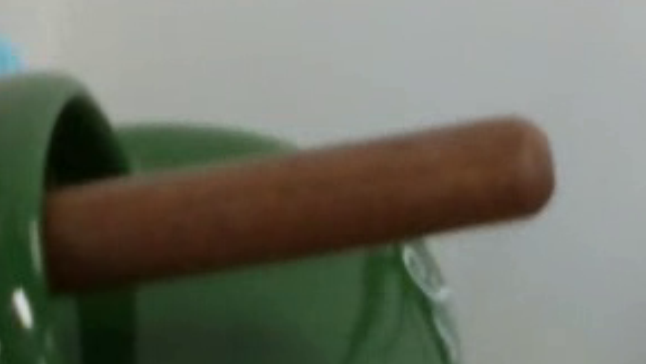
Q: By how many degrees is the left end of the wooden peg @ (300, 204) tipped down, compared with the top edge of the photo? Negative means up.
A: 10
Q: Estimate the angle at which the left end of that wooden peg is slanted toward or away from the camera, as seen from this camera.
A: 8° away
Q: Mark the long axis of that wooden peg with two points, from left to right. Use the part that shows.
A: (44, 250) and (550, 158)
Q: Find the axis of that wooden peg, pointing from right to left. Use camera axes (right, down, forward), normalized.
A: x=-0.98, y=0.18, z=0.11
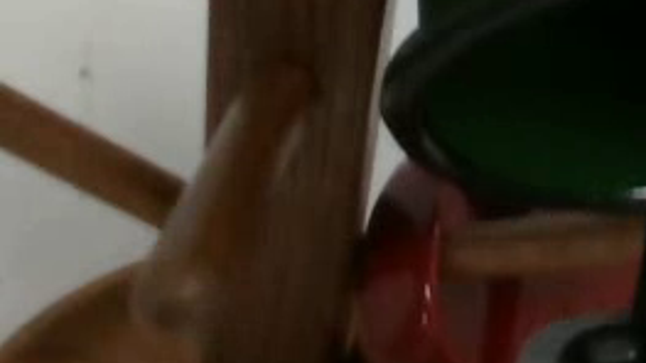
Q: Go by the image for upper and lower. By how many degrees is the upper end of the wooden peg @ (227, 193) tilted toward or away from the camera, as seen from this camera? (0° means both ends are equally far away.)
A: 63° away
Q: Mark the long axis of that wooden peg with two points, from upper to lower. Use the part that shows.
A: (291, 66) and (159, 325)
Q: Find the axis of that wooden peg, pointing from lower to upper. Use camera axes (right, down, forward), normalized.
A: x=0.15, y=-0.43, z=0.89
